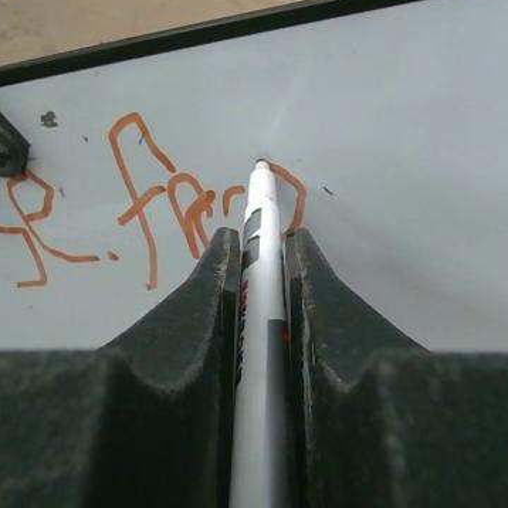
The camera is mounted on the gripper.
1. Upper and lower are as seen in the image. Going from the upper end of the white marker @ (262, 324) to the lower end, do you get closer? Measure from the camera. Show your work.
Ends: lower (262, 507); upper (262, 161)
Axis, upper to lower (right, down, forward): x=-0.01, y=0.47, z=-0.88
Result: yes
